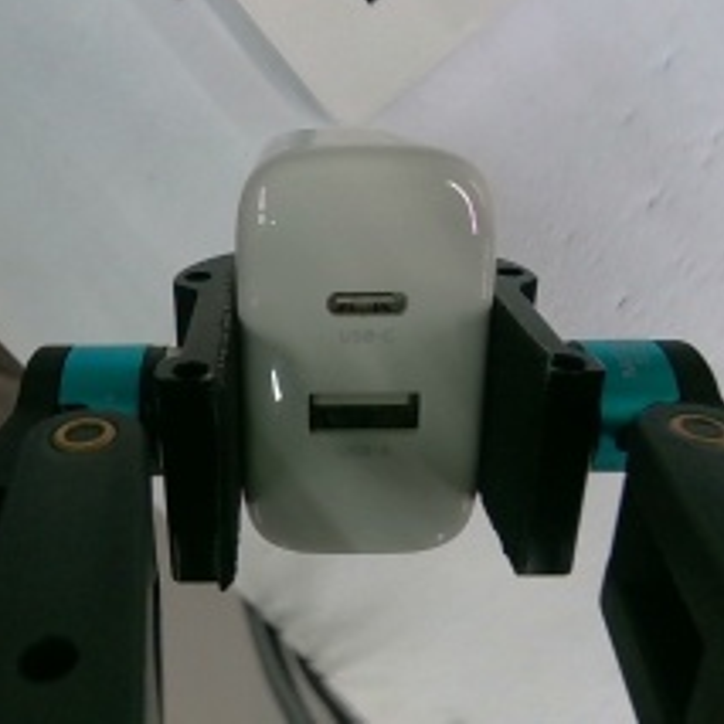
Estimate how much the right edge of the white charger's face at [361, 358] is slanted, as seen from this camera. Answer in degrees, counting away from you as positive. 6
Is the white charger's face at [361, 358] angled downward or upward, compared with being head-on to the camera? Down.
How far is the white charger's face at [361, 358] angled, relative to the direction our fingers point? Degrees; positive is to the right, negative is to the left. -1
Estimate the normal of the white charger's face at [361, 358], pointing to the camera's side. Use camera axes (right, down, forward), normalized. x=0.10, y=0.27, z=-0.96
